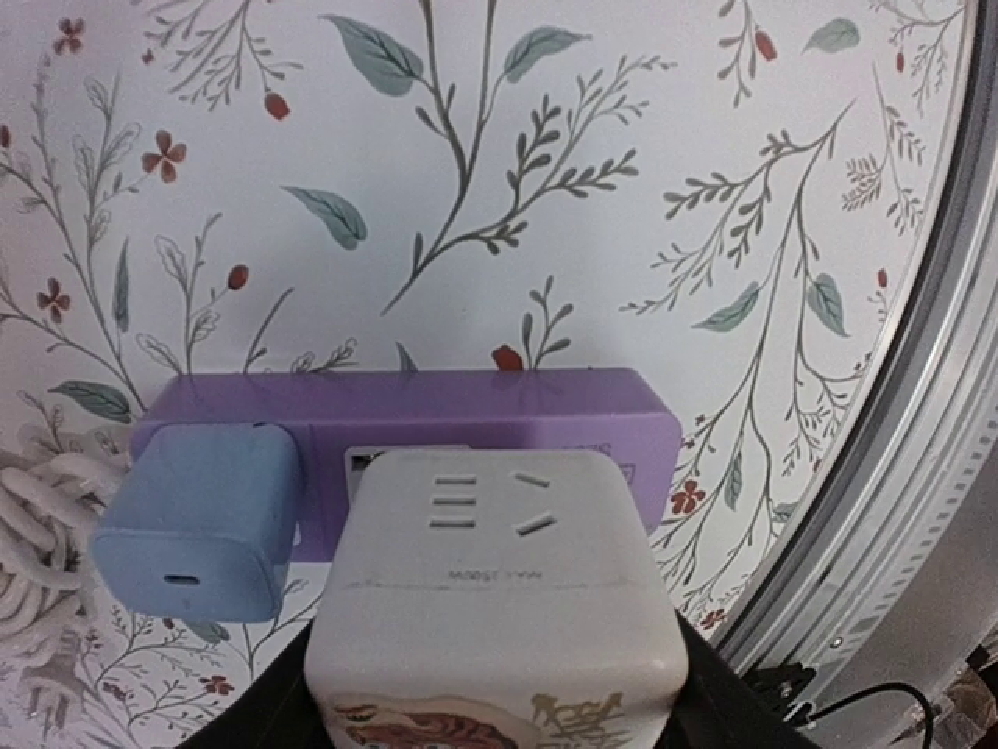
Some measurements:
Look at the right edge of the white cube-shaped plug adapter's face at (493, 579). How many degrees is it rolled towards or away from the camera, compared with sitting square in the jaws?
1 degree away

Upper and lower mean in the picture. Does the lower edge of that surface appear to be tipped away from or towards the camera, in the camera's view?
towards

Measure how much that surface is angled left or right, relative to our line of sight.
1 degree right

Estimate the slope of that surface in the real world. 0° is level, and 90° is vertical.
90 degrees

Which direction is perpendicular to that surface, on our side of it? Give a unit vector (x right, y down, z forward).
[0.02, -0.91, -0.40]

